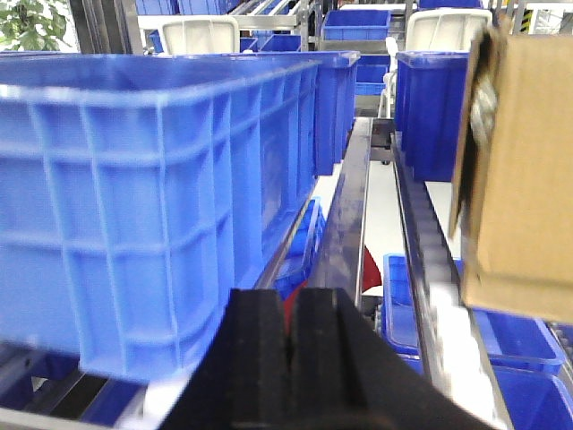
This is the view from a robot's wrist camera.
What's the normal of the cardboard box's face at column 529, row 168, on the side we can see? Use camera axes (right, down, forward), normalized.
(-0.35, 0.32, -0.88)

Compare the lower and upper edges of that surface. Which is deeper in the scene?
the lower edge

